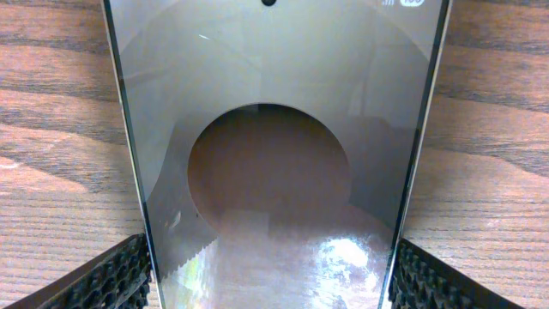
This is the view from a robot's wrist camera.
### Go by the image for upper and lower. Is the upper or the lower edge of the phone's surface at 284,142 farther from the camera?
the lower edge

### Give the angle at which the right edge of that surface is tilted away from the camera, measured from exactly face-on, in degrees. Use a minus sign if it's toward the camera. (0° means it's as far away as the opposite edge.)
0

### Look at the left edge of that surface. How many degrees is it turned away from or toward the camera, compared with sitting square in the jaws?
away from the camera by 2 degrees

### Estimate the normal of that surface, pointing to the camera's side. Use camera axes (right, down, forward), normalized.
[-0.04, 0.38, -0.93]

